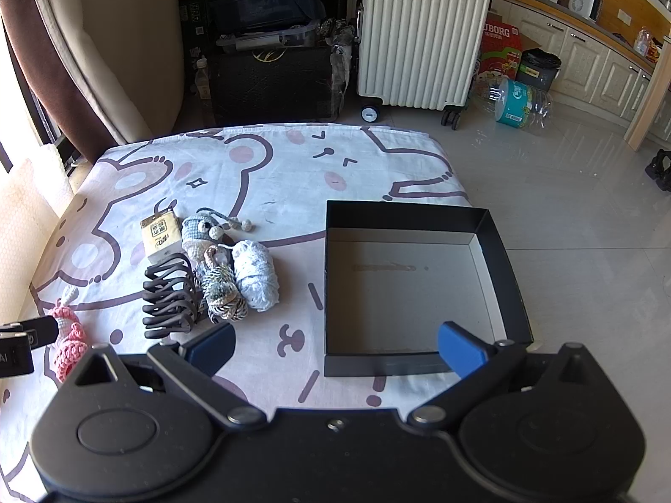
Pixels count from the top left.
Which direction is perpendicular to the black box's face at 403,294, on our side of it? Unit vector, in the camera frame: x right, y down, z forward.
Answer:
(0.05, -0.58, -0.81)
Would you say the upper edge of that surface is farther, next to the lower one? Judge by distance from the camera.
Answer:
Yes
